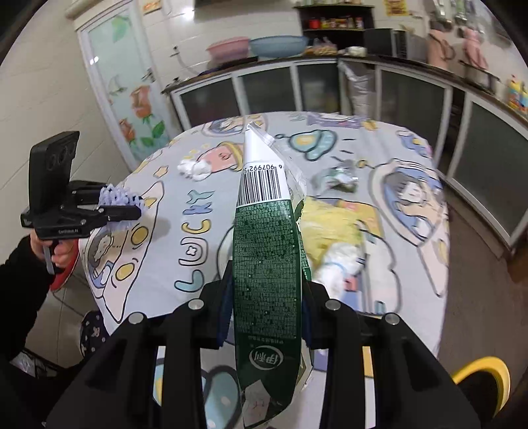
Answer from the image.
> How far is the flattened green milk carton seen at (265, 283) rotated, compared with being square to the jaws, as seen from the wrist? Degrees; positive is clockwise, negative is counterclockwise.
-3
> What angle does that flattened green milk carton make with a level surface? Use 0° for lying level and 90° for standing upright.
29°
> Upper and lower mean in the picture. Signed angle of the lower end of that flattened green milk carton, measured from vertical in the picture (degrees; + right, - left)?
2
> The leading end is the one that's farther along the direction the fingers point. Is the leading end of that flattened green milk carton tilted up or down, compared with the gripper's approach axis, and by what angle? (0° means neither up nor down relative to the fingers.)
60° up
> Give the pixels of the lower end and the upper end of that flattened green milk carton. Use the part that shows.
(272, 428) and (259, 132)
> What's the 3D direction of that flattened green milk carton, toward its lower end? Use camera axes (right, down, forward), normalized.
(0.04, 0.96, -0.26)
